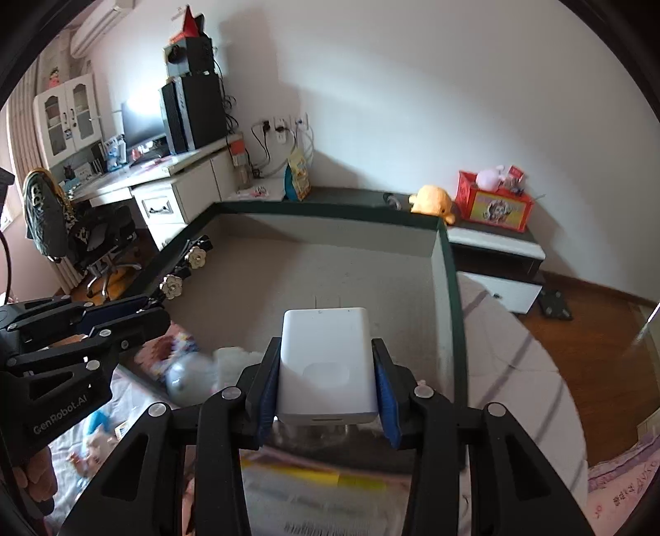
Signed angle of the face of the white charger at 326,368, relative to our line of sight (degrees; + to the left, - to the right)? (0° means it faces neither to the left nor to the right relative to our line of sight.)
4

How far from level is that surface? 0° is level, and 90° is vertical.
3°

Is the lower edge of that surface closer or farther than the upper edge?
closer

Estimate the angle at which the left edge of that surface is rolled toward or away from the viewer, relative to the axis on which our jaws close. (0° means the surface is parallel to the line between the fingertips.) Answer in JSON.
{"direction": "away", "degrees": 4}

